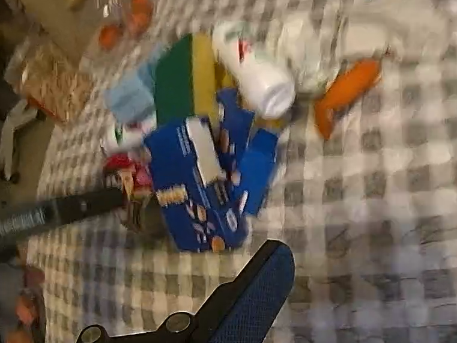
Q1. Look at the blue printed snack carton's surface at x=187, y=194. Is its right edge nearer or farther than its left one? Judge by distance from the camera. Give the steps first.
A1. Normal (right, down, forward): [-0.60, 0.29, -0.75]
Result: nearer

